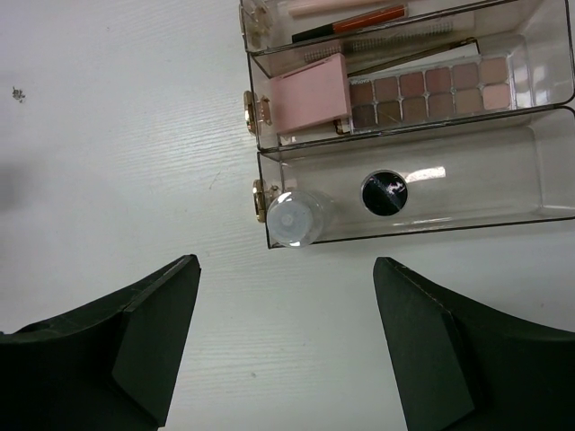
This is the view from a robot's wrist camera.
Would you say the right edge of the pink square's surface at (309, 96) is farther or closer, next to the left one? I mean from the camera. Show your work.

Normal (right, down, forward): [-0.50, 0.09, -0.86]
Result: Closer.

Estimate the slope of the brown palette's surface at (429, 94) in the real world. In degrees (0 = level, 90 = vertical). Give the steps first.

Normal (right, down, forward): [-0.20, 0.03, -0.98]
Up: [-0.22, 0.04, -0.97]
Result: 1 deg.

